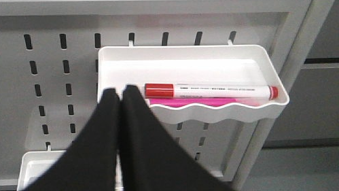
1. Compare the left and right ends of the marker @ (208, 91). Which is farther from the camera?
the right end
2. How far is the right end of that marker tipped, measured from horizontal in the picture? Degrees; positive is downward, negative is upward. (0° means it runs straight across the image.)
1
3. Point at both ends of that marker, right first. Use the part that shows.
(278, 92) and (145, 90)
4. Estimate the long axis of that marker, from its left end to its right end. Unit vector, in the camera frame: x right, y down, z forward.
[0.99, -0.01, 0.16]
